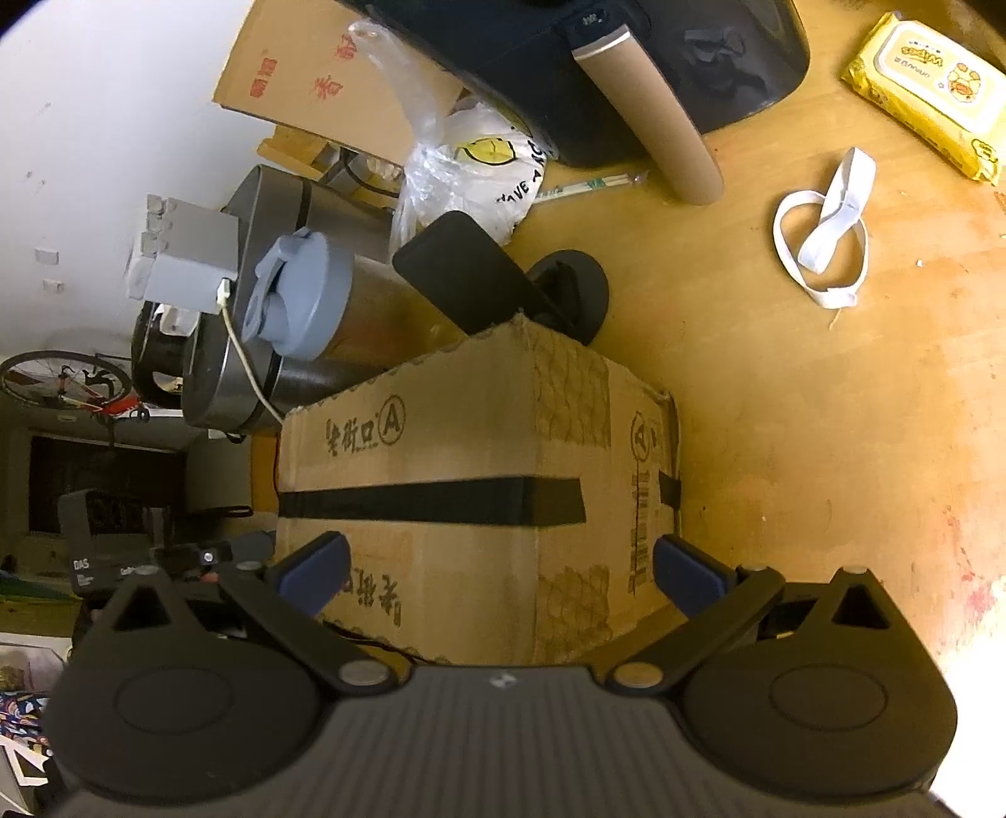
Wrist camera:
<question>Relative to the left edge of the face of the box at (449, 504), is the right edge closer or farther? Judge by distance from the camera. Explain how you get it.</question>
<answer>Normal (right, down, forward): (-0.64, -0.14, -0.76)
Result: Closer</answer>
